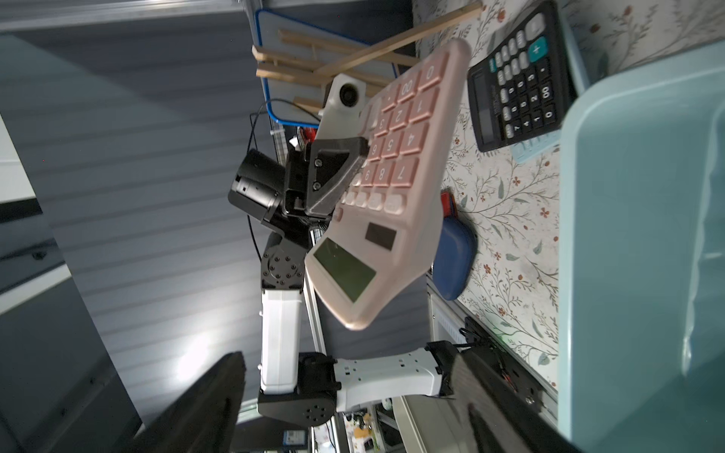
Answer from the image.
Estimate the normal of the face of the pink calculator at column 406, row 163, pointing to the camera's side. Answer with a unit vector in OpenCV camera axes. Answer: (-0.85, -0.26, -0.46)
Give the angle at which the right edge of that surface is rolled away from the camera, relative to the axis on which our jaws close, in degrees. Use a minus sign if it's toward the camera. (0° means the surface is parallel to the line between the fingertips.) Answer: -60
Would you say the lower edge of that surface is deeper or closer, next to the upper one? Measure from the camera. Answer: Closer.
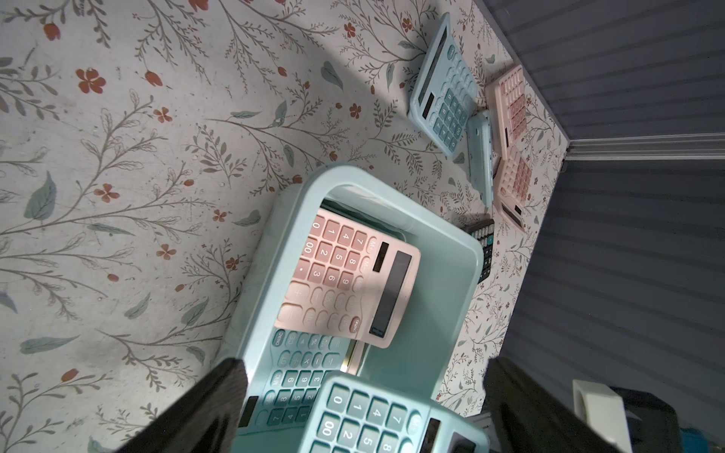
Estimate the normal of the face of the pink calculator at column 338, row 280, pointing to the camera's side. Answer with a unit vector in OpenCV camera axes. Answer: (0.44, 0.16, -0.88)
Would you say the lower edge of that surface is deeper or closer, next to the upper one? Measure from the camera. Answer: Deeper.
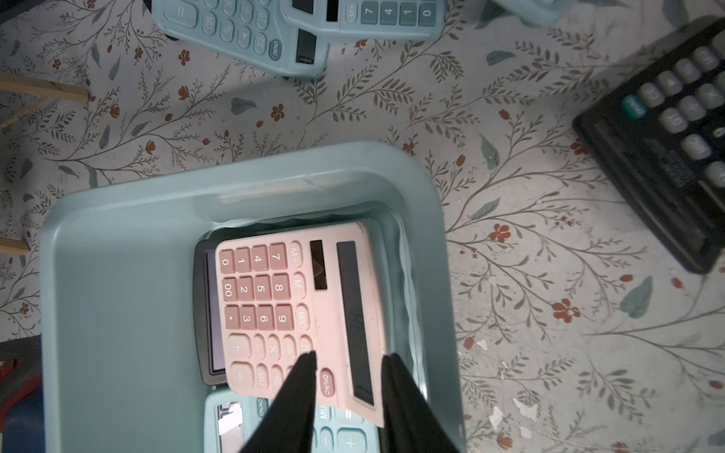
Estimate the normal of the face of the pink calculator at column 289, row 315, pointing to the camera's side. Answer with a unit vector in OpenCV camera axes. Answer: (-0.31, 0.00, -0.95)
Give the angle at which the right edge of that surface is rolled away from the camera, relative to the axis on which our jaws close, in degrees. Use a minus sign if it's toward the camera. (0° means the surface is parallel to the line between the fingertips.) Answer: -20
